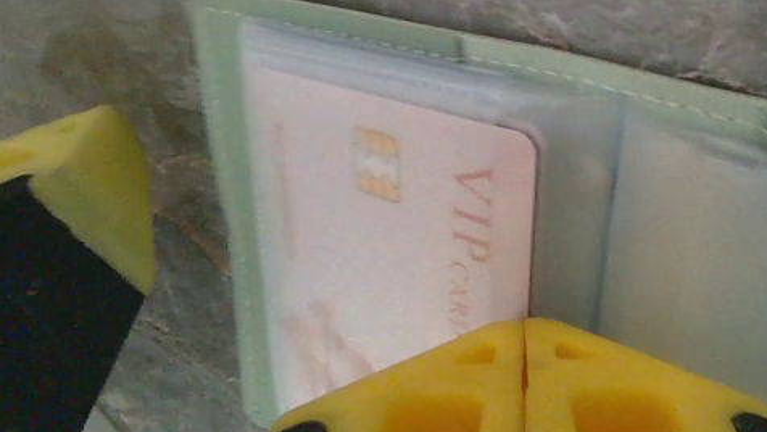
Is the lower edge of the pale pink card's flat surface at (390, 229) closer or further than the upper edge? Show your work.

Normal (right, down, forward): x=-0.66, y=0.38, z=-0.65
Result: Further

